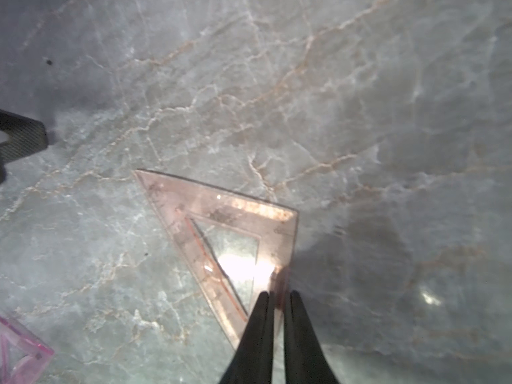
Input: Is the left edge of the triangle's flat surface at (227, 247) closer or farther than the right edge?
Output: Farther.
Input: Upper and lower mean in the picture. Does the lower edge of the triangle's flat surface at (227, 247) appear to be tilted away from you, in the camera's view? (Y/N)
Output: Y
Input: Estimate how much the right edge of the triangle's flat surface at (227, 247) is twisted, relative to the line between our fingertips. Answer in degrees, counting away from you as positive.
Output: -18
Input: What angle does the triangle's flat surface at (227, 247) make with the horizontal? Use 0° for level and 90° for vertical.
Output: 1 degree.
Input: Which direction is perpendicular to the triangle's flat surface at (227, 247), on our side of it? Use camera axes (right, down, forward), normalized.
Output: [-0.40, 0.18, -0.90]
